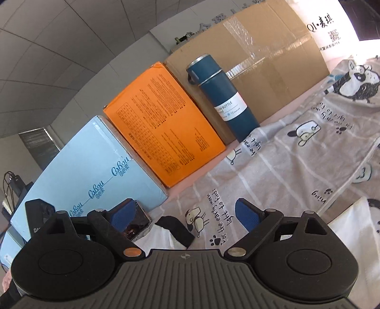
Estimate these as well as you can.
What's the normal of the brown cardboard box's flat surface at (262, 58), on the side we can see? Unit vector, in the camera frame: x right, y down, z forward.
[-0.03, 0.37, -0.93]
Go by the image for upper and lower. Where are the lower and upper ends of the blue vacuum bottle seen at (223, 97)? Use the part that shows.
(250, 135) and (193, 60)
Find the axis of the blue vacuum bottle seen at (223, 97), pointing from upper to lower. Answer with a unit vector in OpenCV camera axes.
[0.63, 0.73, 0.27]
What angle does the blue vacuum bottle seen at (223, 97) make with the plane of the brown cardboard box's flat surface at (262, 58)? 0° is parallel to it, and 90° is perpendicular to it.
1 deg
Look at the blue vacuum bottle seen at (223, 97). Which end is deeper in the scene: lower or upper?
Lower
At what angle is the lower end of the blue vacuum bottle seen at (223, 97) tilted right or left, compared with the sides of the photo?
37 deg right
